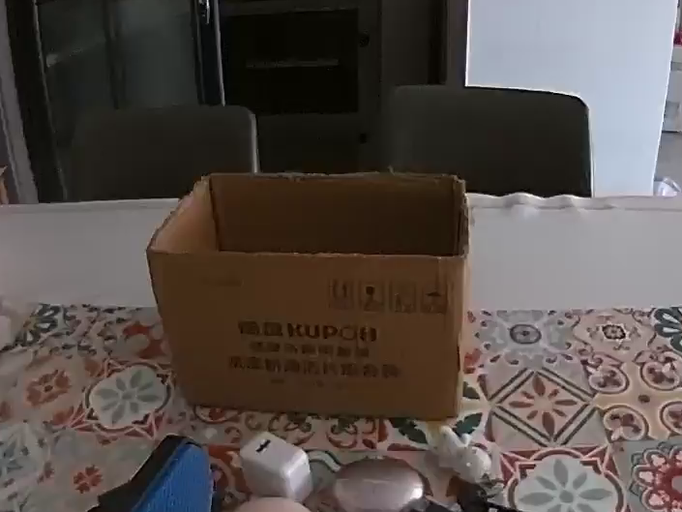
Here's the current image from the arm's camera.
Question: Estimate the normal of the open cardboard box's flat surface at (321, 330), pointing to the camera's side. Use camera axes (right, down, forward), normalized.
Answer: x=-0.16, y=0.51, z=-0.85

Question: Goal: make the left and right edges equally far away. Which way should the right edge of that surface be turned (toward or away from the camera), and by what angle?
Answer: turn it 13 degrees away from the camera

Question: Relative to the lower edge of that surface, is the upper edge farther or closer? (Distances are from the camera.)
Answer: closer

